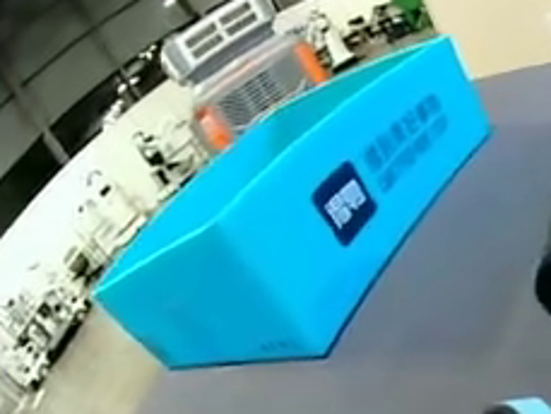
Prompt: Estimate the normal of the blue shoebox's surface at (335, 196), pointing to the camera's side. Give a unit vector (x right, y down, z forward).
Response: x=0.59, y=-0.20, z=-0.78

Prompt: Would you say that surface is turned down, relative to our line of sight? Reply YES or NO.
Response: NO

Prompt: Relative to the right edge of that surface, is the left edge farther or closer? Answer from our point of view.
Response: closer

